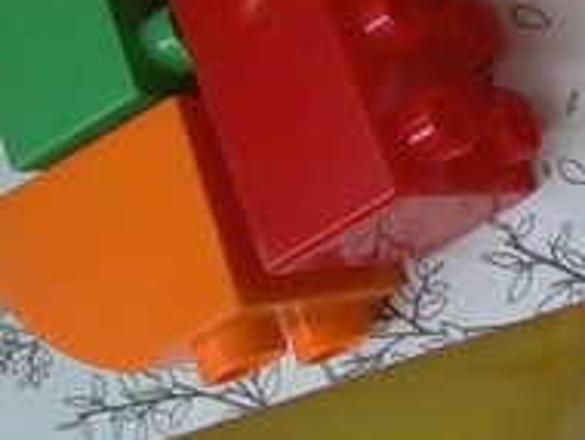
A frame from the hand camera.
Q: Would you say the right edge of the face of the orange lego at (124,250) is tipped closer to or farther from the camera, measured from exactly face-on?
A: Closer
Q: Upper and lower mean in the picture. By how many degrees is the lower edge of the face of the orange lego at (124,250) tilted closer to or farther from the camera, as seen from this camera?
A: Farther by 1 deg
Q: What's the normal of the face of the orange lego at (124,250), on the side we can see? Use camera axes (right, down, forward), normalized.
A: [-0.64, 0.01, -0.77]
